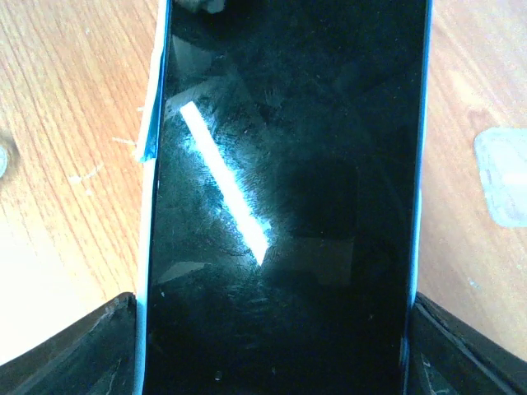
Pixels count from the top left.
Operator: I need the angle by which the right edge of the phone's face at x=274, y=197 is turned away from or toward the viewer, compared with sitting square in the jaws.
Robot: 1° away.
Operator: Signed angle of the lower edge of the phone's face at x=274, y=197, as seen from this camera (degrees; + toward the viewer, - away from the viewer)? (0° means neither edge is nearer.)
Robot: 0
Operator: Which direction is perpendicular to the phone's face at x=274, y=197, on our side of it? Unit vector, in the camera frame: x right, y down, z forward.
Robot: (0.00, 0.00, -1.00)
